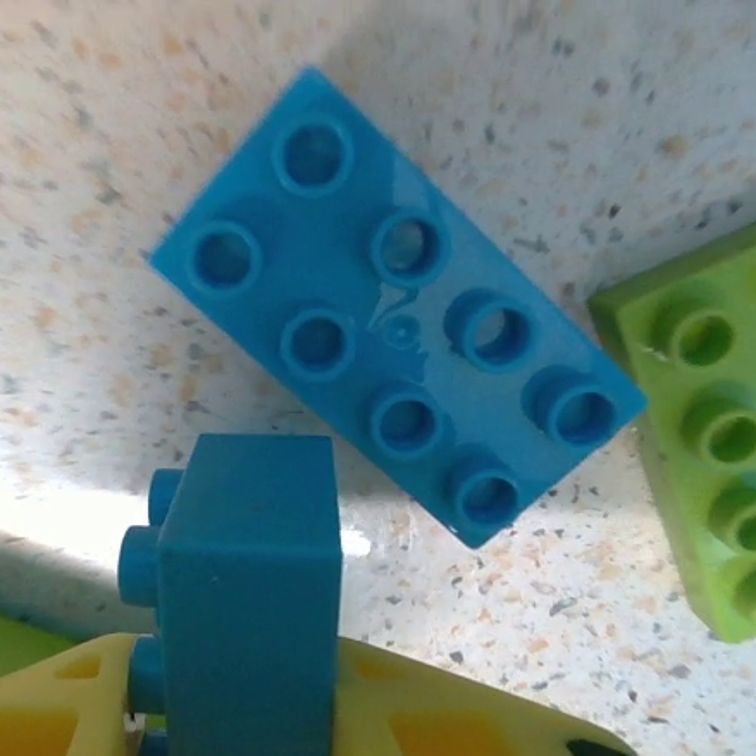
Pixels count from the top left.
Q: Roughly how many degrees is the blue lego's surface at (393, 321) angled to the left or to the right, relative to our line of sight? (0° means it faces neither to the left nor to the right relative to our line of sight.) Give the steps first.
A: Normal (right, down, forward): (0.17, 0.26, -0.95)
Result: to the right by 11 deg
